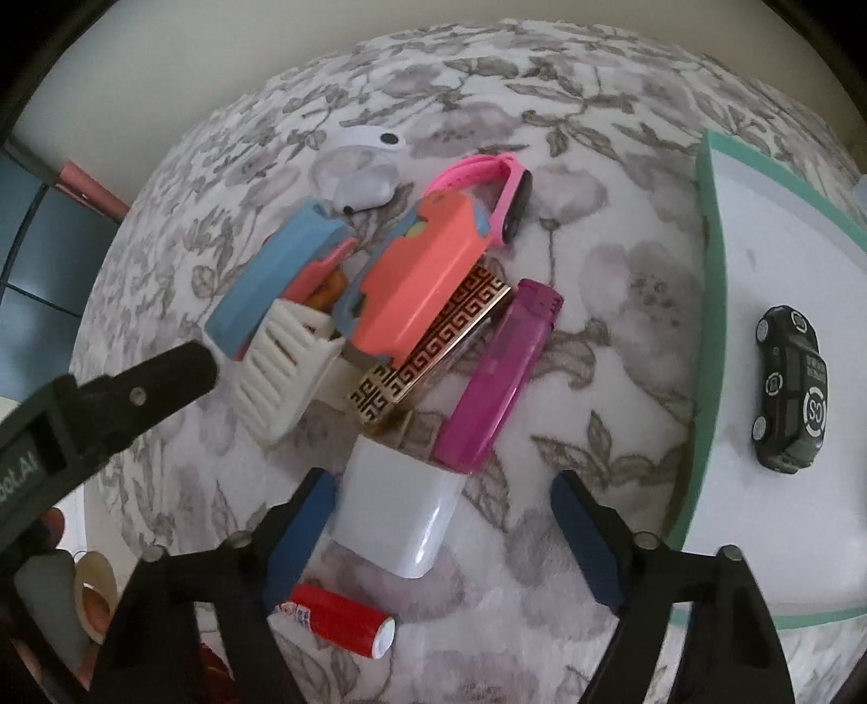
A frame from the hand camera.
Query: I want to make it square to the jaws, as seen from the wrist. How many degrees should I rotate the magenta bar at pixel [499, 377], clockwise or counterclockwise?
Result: turn it 30° CCW
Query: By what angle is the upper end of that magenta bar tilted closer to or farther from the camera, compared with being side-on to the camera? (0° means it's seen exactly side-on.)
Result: 10° farther
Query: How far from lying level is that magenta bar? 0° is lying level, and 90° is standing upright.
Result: 0°
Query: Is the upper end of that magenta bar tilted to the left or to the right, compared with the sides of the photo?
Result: right
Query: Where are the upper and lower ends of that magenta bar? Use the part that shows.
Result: [547, 286] and [449, 468]
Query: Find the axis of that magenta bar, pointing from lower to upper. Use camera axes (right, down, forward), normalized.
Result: [0.49, -0.86, 0.12]
